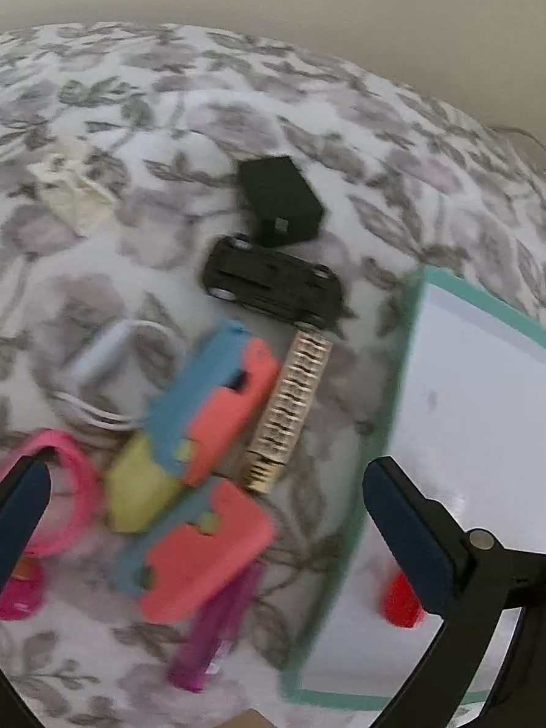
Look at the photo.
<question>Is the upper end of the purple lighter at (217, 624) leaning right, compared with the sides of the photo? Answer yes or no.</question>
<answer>yes</answer>
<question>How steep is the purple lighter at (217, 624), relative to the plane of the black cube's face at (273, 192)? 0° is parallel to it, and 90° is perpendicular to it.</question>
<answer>4 degrees</answer>
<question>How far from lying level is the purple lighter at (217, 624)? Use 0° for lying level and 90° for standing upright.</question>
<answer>3 degrees</answer>
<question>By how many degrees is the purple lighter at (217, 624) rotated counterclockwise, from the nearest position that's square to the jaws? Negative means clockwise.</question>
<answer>-30</answer>
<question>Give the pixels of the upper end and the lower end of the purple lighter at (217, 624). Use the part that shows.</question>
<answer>(256, 558) and (174, 686)</answer>
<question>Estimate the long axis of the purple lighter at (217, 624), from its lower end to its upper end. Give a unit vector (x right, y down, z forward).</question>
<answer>(0.40, -0.87, 0.27)</answer>
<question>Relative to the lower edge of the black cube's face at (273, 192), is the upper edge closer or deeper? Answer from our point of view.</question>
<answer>deeper</answer>
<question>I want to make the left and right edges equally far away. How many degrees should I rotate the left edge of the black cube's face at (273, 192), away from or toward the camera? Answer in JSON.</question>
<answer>{"turn": "away", "degrees": 11}</answer>
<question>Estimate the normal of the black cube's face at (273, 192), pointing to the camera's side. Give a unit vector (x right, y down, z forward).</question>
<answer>(0.15, -0.30, -0.94)</answer>
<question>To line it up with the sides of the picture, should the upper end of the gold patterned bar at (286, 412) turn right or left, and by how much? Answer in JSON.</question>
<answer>{"turn": "left", "degrees": 22}</answer>
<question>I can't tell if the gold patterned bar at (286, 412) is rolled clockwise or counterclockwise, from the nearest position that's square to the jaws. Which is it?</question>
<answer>clockwise</answer>
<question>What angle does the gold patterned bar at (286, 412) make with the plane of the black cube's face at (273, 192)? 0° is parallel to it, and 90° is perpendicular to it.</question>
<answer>4 degrees</answer>
